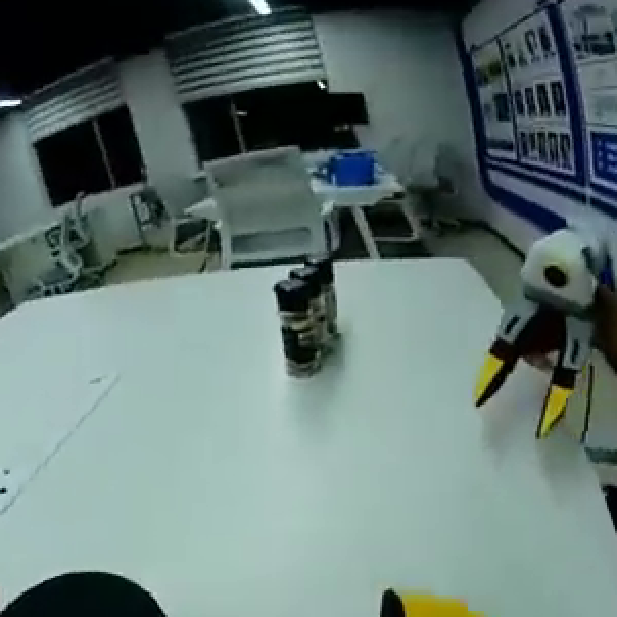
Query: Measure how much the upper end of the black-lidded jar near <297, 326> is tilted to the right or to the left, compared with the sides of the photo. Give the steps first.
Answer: Ends: upper <290, 276>; lower <303, 375>
Result: 8 degrees to the left
